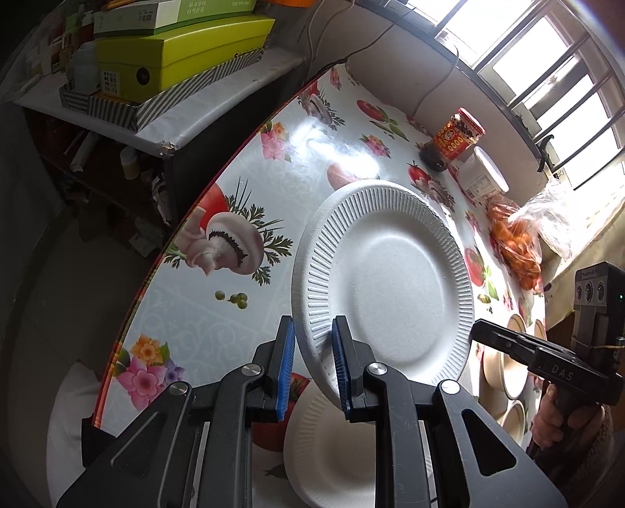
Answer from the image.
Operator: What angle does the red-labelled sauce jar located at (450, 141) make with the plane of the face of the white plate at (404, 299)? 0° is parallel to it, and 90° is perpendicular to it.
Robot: 81 degrees
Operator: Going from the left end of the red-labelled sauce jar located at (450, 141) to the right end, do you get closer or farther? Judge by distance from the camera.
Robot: closer
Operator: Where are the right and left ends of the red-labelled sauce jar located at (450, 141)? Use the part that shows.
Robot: (474, 118) and (426, 165)
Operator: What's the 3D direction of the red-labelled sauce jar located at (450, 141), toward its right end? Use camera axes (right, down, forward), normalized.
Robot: (0.40, -0.42, -0.82)
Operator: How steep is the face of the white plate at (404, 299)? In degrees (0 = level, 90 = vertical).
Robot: 8 degrees
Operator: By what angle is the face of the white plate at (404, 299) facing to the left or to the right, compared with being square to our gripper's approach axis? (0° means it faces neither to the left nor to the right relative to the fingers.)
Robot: right by 27 degrees
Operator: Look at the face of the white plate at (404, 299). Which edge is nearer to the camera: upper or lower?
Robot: lower
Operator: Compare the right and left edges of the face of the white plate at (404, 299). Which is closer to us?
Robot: left
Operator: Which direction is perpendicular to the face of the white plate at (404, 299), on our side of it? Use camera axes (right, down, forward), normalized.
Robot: (0.41, -0.28, -0.87)
